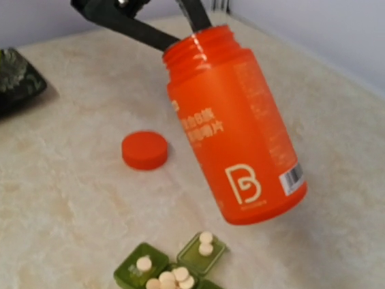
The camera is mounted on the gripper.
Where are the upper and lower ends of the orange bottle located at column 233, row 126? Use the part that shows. column 193, row 34 and column 270, row 218
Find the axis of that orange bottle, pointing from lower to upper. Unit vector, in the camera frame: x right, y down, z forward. x=-0.39, y=-0.92, z=-0.06
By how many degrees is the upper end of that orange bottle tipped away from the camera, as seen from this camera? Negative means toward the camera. -4
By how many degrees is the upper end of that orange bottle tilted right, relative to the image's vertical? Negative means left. -23
